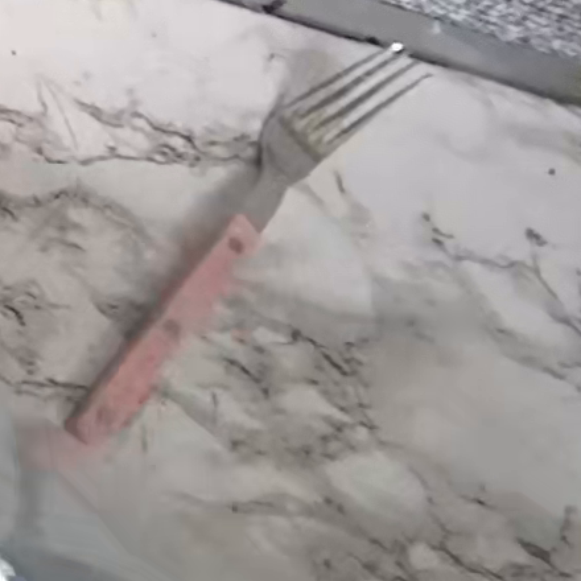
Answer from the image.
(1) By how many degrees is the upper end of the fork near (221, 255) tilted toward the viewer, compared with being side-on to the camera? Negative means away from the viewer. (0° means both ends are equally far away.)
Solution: -44
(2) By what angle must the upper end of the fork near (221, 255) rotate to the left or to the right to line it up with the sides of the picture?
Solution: Turn it left by 36 degrees
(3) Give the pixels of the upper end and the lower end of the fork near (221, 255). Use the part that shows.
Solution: (377, 37) and (84, 446)
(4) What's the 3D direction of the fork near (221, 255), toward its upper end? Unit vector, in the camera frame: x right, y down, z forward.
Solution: (0.35, -0.65, 0.67)
